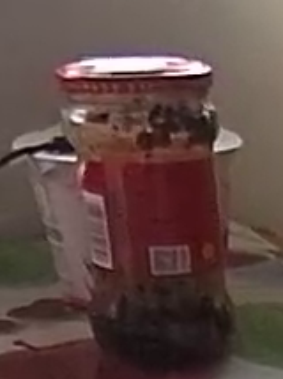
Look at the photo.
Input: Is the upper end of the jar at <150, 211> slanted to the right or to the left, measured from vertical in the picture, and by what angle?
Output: 5 degrees left
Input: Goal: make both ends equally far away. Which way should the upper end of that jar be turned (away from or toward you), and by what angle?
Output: Turn it 13 degrees away from me
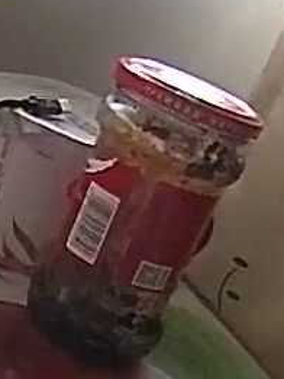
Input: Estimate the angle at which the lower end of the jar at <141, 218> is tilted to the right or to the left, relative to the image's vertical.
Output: 25 degrees left
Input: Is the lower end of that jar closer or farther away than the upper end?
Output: Farther away
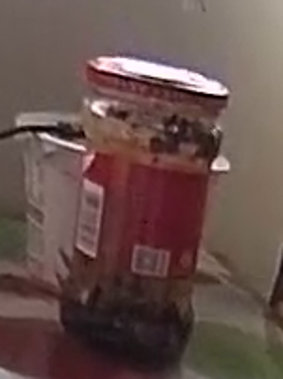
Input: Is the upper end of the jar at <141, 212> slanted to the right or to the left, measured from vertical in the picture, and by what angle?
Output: 7 degrees right
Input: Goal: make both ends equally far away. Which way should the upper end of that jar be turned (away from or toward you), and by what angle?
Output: Turn it 13 degrees away from me
